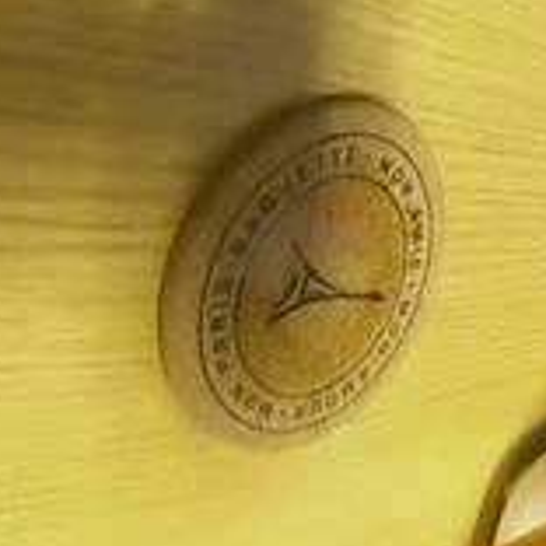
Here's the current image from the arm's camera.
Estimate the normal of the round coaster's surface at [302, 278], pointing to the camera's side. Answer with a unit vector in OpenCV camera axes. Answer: (0.68, 0.30, -0.67)
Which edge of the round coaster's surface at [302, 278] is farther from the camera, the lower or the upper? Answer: The lower edge
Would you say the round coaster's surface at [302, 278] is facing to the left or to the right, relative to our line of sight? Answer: Right
